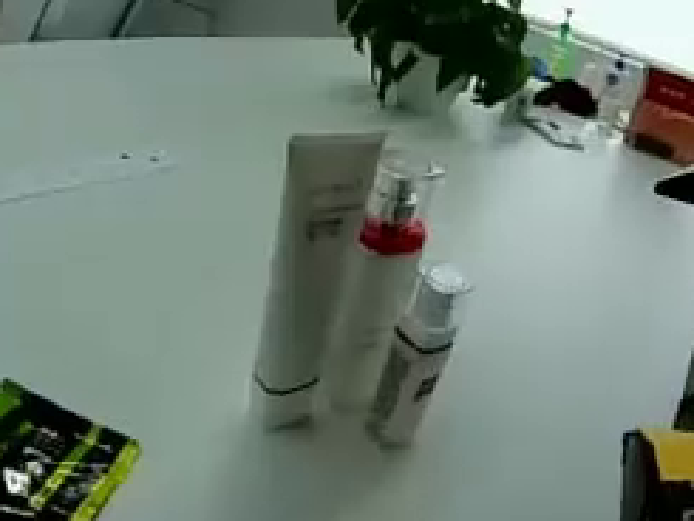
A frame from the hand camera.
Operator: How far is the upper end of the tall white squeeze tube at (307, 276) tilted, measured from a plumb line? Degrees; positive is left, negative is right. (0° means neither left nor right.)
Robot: 0
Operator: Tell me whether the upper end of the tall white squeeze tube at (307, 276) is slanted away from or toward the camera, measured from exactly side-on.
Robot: toward the camera
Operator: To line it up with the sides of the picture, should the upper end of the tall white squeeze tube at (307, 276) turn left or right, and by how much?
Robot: turn it 13 deg left
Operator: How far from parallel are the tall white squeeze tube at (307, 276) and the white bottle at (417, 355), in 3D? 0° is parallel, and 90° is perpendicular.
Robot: 2 deg
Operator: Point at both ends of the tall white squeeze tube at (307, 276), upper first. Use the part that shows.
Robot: (341, 125) and (270, 426)
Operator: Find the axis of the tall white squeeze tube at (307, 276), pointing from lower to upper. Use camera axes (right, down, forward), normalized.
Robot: (0.22, -0.85, -0.47)
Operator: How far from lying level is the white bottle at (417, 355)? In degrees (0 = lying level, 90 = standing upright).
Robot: 87 deg
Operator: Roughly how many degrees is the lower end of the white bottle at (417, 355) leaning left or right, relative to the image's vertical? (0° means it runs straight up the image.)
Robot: 20 deg left
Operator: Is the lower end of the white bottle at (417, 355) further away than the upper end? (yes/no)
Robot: yes
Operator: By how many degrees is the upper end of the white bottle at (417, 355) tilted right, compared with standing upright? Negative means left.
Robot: -1
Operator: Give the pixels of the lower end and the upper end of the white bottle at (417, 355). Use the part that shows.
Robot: (382, 444) and (449, 264)
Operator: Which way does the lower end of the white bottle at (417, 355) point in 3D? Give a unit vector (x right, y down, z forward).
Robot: (-0.22, 0.87, 0.44)
